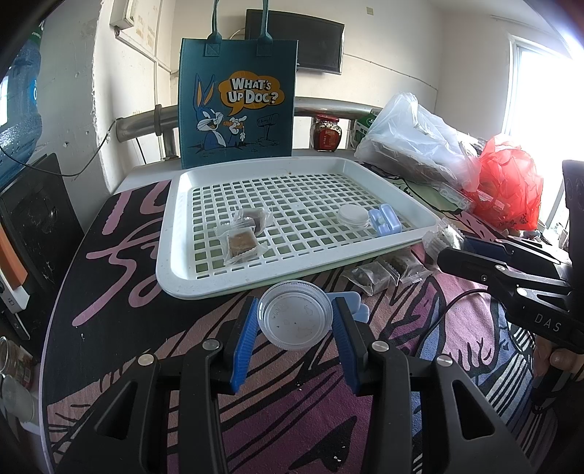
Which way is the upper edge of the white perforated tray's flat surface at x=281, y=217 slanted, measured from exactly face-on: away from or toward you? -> away from me
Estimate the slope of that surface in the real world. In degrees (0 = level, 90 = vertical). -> 0 deg
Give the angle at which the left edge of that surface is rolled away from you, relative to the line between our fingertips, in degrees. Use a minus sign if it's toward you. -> -3
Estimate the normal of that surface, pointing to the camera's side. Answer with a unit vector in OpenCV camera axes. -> [0.06, -0.80, -0.60]
